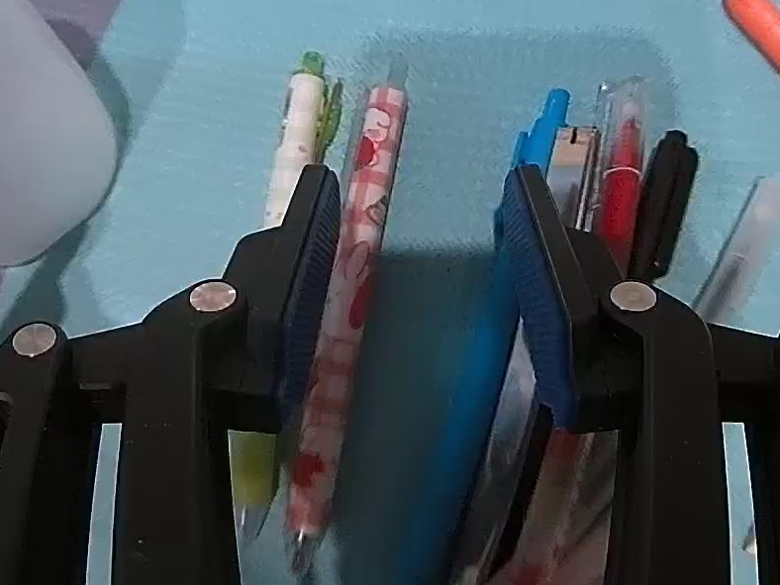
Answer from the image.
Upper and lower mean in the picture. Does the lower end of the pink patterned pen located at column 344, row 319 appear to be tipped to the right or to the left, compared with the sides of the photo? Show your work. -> Ends: lower column 297, row 555; upper column 394, row 77
Result: left
